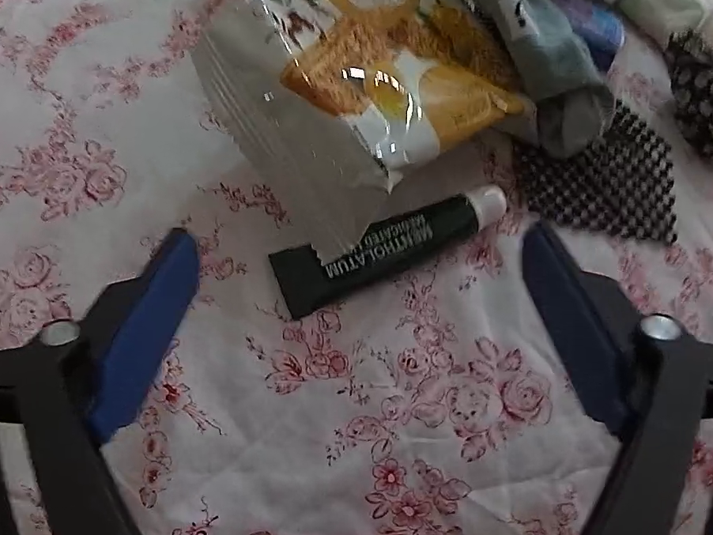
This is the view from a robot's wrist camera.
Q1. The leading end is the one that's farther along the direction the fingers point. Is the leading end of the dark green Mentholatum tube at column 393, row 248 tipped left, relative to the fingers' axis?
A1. No

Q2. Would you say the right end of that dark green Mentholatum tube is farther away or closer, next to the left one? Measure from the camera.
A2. Farther away

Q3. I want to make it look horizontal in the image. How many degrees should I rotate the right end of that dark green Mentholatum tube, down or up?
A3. Turn it 26 deg down

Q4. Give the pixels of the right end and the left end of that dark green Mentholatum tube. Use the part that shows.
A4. column 502, row 192 and column 282, row 298

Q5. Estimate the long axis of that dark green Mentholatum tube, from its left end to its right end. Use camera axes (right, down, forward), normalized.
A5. [0.90, -0.43, 0.11]

